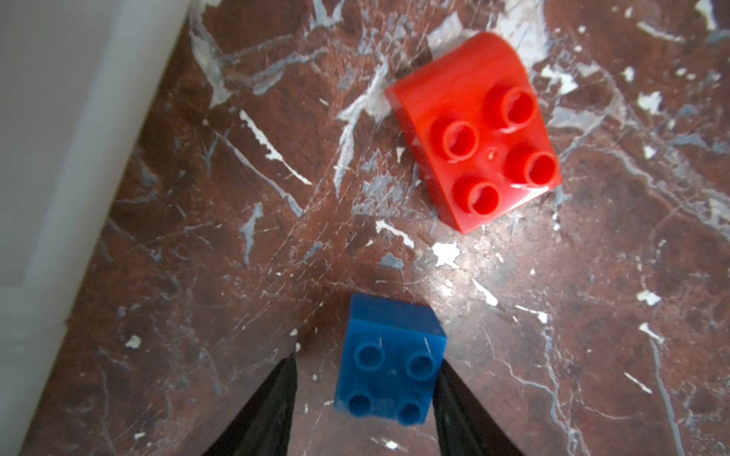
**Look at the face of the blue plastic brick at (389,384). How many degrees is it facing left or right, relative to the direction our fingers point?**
left by 2 degrees

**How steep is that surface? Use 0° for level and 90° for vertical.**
6 degrees

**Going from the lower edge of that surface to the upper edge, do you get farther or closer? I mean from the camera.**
closer

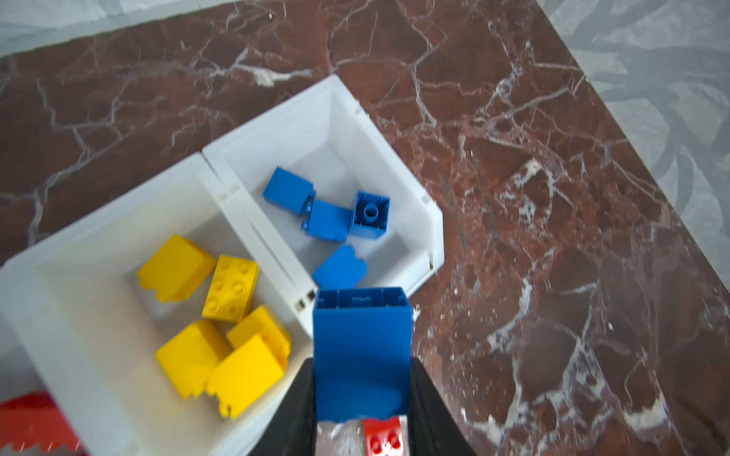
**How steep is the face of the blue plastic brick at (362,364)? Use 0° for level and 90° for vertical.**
22 degrees

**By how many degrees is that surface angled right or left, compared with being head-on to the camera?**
right by 7 degrees

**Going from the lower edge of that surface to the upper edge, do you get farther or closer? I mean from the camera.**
closer

